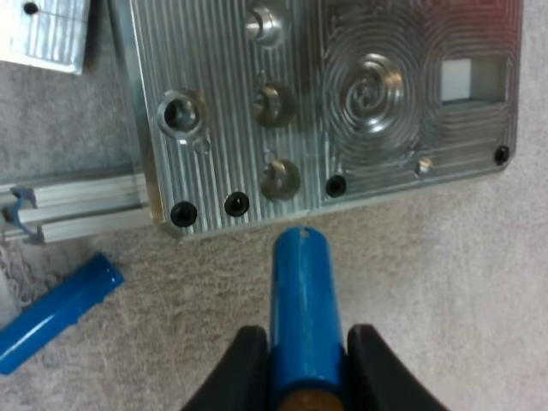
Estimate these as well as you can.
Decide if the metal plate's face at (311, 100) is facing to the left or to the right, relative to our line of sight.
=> Right.
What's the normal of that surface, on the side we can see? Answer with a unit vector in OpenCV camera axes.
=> (0.39, 0.22, -0.90)
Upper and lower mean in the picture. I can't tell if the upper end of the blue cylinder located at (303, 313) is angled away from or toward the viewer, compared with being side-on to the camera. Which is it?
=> Away.
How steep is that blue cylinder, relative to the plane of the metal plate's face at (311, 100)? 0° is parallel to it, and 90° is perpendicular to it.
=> 64°.
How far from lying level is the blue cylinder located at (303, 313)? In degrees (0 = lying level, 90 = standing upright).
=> 64°.
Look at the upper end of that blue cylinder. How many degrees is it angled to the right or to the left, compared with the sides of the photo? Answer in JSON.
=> {"direction": "left", "degrees": 4}
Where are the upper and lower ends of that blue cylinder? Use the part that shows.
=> (297, 228) and (310, 406)
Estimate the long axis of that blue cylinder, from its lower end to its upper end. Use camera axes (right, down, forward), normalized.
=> (0.01, -0.42, 0.91)
